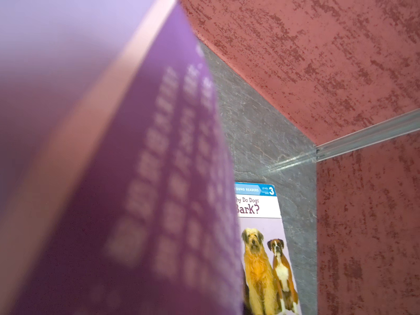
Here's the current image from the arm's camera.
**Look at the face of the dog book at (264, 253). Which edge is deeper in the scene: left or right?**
right

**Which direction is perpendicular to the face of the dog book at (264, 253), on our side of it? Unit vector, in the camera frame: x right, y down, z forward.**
[0.47, -0.36, -0.81]

